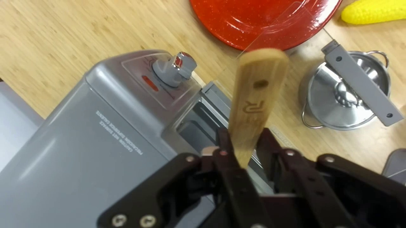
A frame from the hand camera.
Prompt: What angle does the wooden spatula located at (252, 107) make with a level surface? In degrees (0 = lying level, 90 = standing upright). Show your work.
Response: Ends: upper (269, 47); lower (235, 164)
Axis, lower to upper (right, down, forward): (0.05, -0.69, -0.72)
Up: (-0.06, 0.18, -0.98)
Result: 35°

